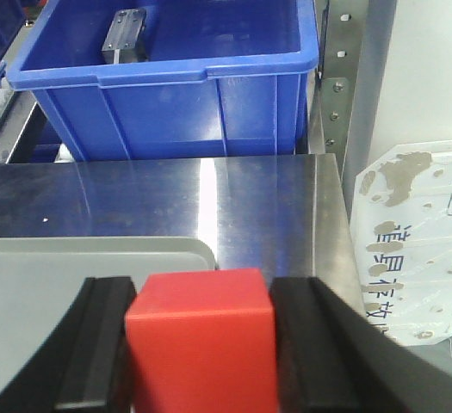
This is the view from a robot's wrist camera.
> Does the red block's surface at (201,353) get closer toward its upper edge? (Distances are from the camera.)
yes
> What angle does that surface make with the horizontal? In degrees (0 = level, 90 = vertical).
60°
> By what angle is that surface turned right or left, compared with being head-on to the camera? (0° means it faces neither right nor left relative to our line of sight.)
right by 7°
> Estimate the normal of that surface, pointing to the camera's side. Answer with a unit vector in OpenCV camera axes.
x=0.16, y=0.23, z=-0.96
